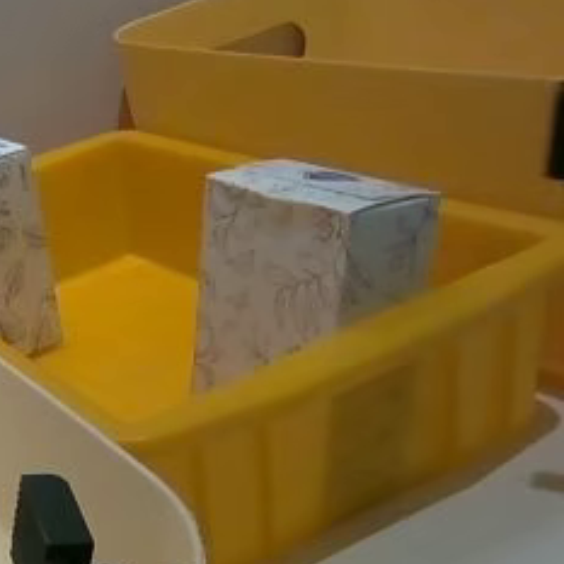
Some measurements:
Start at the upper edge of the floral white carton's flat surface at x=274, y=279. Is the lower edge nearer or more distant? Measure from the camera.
More distant.

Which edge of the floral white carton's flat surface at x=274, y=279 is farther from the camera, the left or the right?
Left.

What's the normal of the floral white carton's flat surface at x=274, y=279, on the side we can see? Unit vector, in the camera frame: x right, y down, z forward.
[-0.74, 0.24, -0.63]

